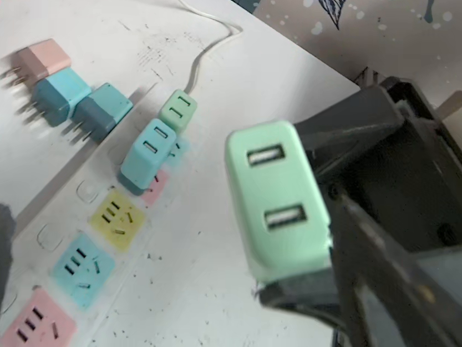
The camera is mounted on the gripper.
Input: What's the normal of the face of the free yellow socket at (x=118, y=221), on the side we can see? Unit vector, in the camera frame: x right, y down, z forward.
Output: x=0.44, y=-0.50, z=-0.74
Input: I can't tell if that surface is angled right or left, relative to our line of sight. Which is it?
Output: right
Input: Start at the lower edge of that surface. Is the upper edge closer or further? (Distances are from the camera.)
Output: further
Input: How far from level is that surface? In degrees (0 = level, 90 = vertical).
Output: 0°
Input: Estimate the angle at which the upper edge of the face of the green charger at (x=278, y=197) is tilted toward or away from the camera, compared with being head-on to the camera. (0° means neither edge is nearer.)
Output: 10° away from the camera
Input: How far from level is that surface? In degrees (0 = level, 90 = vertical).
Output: 36°
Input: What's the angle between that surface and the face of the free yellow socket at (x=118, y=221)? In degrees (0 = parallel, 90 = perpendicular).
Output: 36°
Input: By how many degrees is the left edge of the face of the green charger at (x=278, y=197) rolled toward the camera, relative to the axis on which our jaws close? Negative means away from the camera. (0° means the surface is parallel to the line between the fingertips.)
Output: -11
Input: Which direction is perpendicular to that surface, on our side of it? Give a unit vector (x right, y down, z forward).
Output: x=-0.05, y=-0.22, z=-0.98
